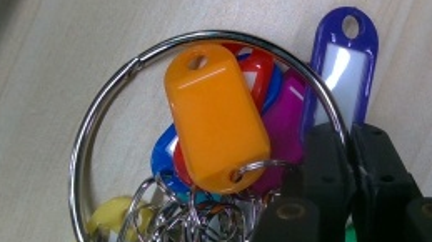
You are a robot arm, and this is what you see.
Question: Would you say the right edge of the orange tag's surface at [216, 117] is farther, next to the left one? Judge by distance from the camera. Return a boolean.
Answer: false

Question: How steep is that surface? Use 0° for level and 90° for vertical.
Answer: 25 degrees

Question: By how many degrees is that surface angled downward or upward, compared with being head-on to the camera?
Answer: up by 23 degrees

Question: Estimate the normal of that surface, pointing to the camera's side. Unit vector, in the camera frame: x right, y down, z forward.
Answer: (-0.33, -0.37, -0.87)

